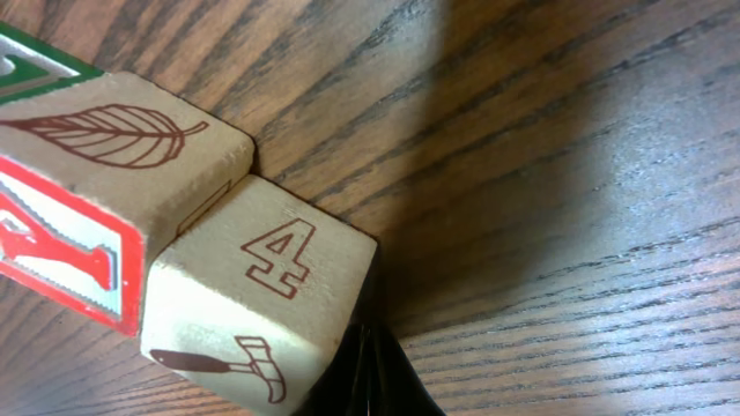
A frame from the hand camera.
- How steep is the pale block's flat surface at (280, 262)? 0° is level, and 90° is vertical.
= 89 degrees
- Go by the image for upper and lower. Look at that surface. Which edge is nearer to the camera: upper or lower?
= the lower edge
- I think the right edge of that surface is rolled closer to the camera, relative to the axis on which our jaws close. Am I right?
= nope
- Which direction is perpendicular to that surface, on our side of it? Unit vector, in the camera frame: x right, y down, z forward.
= x=0.40, y=-0.71, z=-0.58
